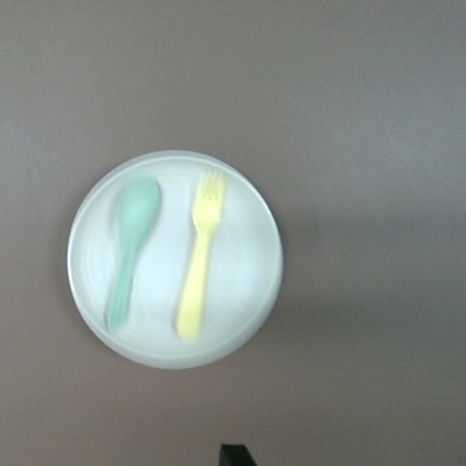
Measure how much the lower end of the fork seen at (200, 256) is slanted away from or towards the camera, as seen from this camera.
away from the camera by 6°
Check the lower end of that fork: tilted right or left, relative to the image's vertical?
left
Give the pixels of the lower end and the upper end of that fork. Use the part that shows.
(186, 339) and (214, 170)
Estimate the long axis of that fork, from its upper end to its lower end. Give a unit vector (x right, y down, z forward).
[-0.16, 0.99, 0.04]
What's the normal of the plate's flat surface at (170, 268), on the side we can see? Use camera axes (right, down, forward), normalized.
[0.19, 0.06, -0.98]
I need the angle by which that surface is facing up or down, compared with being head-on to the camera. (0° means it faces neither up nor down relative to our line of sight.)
down by 7°
